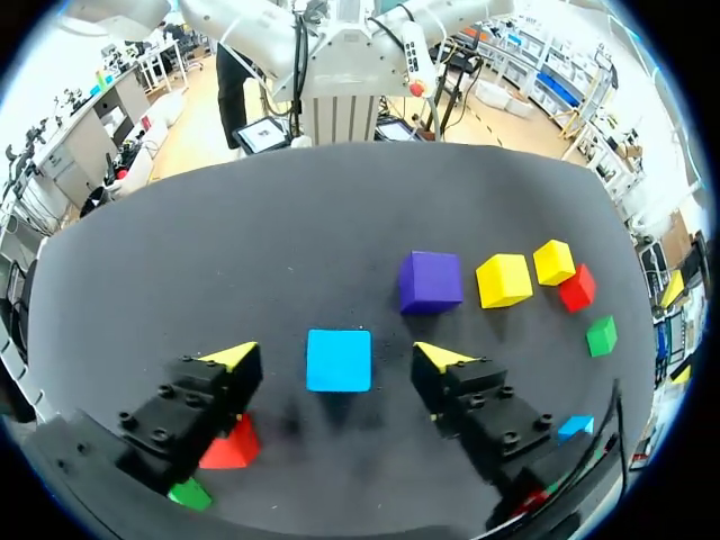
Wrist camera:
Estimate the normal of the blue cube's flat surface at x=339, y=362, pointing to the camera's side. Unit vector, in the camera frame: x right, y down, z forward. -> [0.09, -0.39, -0.92]
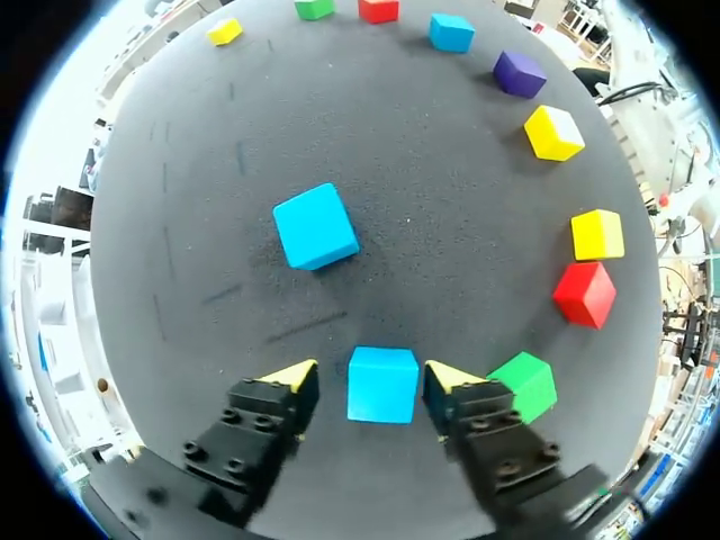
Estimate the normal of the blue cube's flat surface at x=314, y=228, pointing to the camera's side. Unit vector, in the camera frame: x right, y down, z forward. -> [-0.08, -0.04, -1.00]
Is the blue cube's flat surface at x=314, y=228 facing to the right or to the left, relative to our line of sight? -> Left
